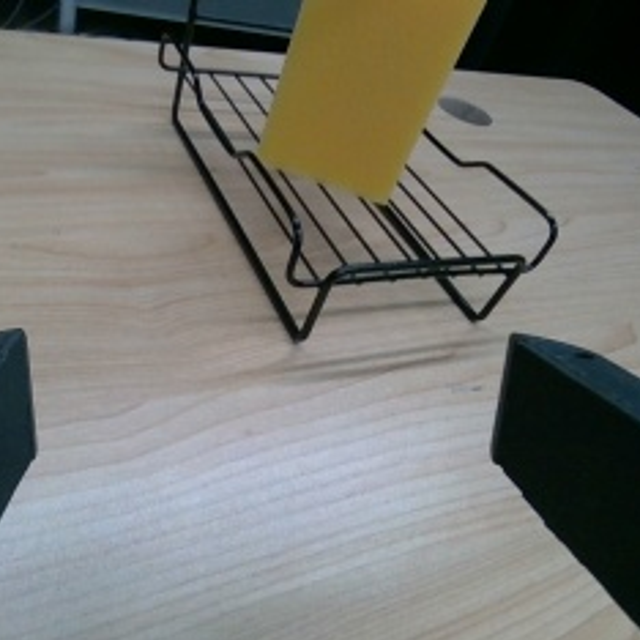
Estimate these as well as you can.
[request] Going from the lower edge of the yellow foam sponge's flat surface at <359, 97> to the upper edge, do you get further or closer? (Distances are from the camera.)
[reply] closer
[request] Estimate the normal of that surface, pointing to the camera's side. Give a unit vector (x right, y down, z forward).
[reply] (-0.09, 0.63, -0.77)
